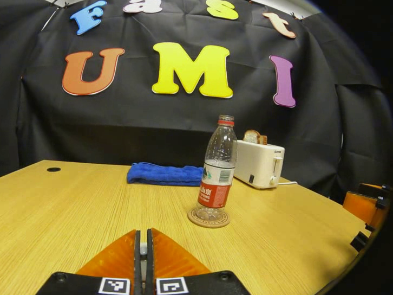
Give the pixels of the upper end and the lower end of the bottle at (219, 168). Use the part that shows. (225, 115) and (206, 220)
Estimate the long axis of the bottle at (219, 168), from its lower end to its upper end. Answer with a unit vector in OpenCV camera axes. x=0.11, y=-0.99, z=-0.06
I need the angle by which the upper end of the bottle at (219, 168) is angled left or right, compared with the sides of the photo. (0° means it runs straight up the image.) Right by 10 degrees.
